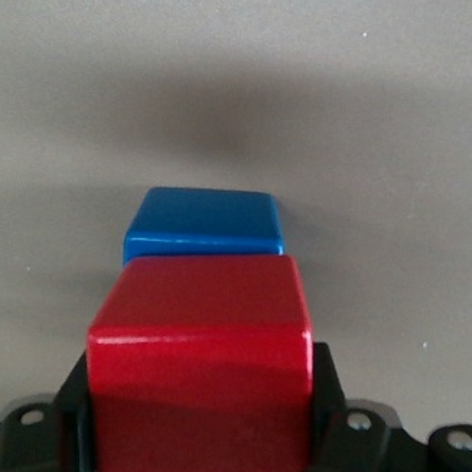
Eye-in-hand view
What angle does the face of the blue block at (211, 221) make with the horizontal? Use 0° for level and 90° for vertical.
90°

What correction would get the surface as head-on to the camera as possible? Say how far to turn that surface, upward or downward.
Turn it 69° down

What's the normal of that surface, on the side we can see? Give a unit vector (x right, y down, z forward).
[0.06, -0.92, -0.38]

